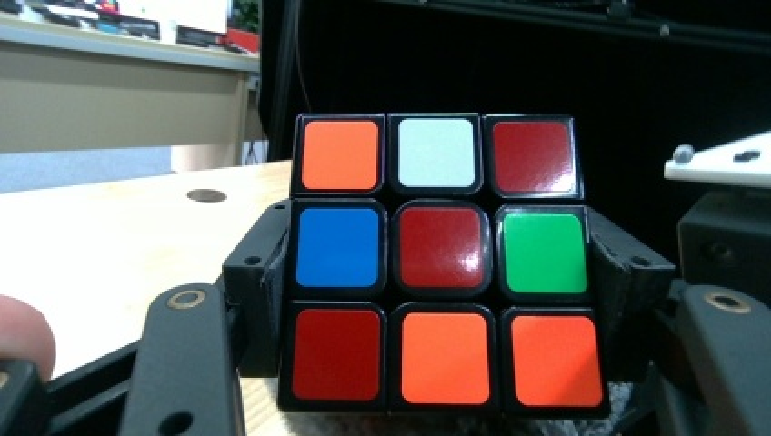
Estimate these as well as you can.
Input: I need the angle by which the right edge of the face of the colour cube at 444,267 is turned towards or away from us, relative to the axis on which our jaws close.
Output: towards by 2 degrees
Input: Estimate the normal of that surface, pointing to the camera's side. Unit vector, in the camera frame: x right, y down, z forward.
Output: [-0.04, -0.23, -0.97]
